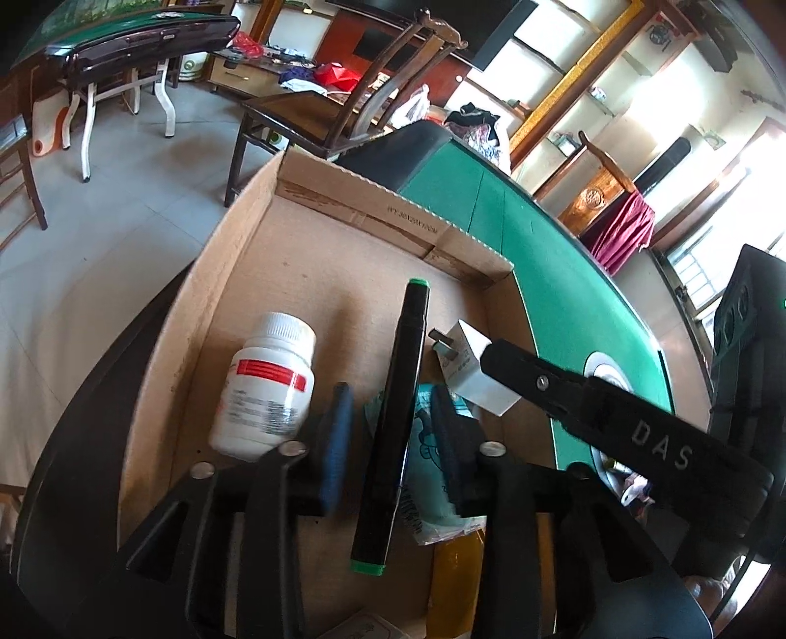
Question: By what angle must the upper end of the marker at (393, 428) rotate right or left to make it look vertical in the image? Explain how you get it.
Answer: Ends: upper (419, 278); lower (364, 573)
Result: Turn it left by 11 degrees.

